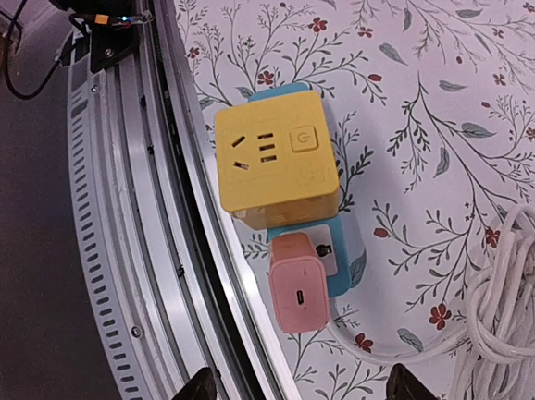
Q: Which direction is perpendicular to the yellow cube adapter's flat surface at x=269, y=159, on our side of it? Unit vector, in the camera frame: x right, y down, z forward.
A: (-0.20, -0.24, -0.95)
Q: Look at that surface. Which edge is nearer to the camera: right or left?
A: The right edge.
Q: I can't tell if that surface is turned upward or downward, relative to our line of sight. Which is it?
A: Upward.
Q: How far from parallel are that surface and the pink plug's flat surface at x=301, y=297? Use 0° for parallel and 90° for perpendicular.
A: 24°.
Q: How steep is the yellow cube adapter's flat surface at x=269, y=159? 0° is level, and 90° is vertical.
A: 3°.
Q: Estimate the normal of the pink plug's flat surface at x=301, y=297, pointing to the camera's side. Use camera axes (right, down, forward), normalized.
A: (-0.06, 0.15, -0.99)
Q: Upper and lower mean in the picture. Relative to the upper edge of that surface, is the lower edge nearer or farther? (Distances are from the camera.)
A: Farther.
